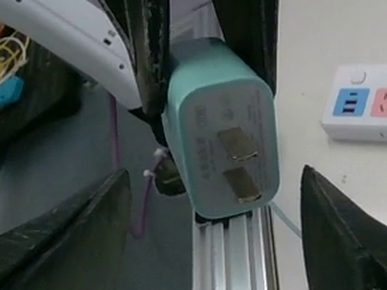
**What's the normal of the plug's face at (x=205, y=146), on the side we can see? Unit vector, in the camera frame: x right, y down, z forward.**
x=0.19, y=0.34, z=-0.92

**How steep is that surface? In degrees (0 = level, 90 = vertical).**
72 deg

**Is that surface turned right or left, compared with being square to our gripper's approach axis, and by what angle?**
18 deg right

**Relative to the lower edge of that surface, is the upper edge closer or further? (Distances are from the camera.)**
closer

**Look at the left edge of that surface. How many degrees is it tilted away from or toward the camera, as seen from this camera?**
13 deg toward

